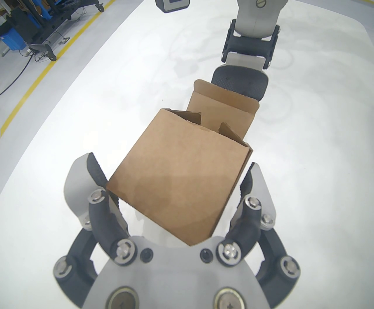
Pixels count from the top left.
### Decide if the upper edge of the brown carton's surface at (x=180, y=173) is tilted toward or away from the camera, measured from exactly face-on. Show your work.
Normal (right, down, forward): [0.02, -0.31, -0.95]
Result: Away.

